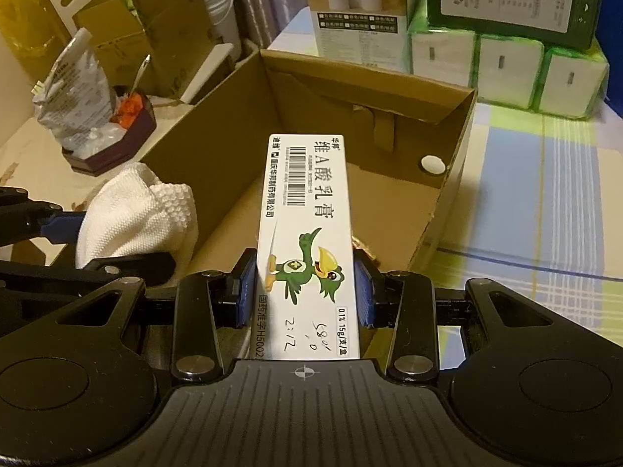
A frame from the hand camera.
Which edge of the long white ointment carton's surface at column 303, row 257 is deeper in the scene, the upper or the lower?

the upper edge

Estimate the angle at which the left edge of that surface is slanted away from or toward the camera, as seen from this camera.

1 deg away from the camera

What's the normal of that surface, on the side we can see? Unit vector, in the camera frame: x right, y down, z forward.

x=0.00, y=-0.55, z=-0.84

